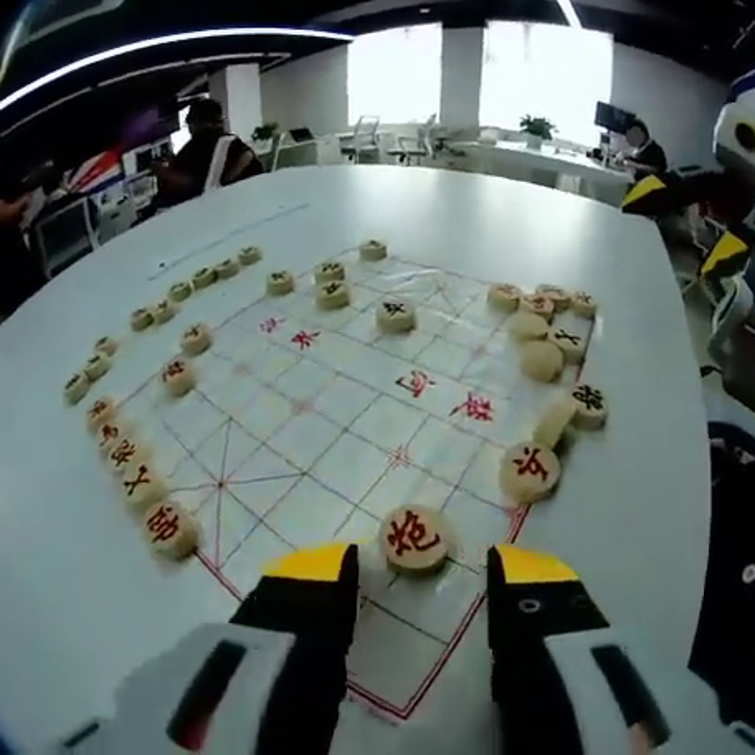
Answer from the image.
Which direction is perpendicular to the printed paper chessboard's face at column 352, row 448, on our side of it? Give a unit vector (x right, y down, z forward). [-0.07, -0.74, -0.67]
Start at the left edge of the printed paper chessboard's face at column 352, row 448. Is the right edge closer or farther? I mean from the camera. closer
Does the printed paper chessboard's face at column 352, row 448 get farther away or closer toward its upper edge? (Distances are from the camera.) farther away
